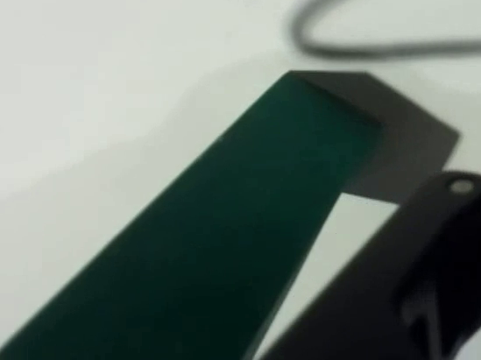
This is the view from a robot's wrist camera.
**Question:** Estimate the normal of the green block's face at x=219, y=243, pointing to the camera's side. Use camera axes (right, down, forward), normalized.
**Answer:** (0.33, -0.68, -0.66)

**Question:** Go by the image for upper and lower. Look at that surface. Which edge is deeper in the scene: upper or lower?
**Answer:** the upper edge

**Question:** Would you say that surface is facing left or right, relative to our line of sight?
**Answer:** right

